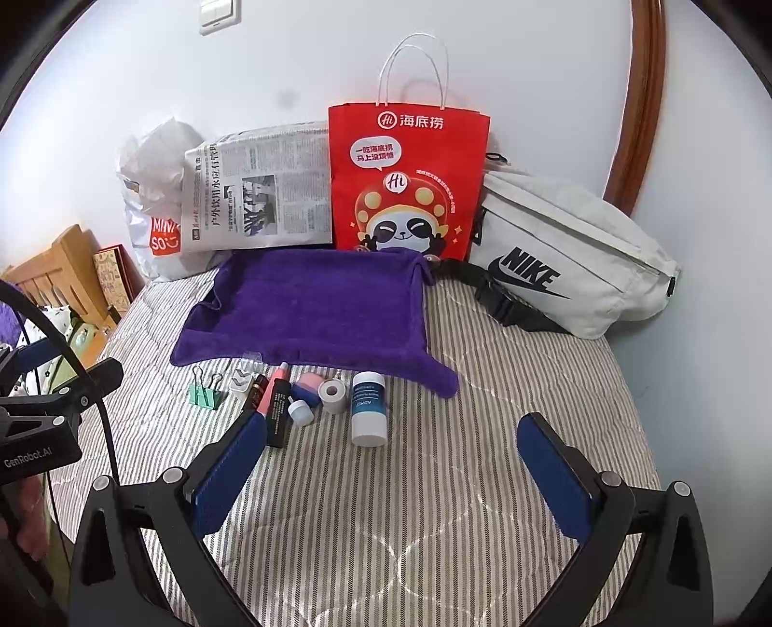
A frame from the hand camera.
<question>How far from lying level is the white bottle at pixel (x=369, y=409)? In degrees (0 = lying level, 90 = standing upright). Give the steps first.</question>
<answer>Ends: lower (x=370, y=446); upper (x=367, y=371)
Axis, upper to lower (right, down, forward): (0.06, 0.73, -0.68)
Up: (0.02, -0.73, -0.69)
Result: 3 degrees</answer>
